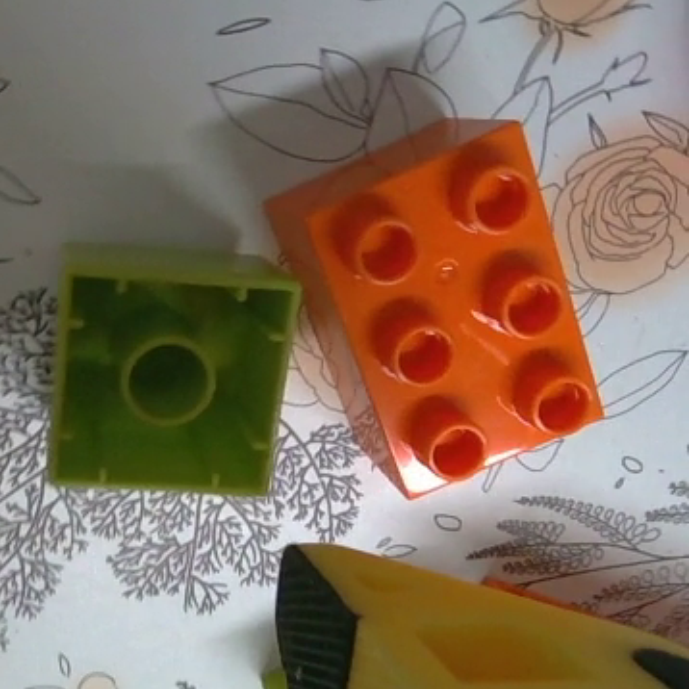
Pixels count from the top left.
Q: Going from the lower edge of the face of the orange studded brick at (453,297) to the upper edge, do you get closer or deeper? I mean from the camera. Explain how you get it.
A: Normal (right, down, forward): x=0.33, y=0.30, z=-0.90
Result: Closer
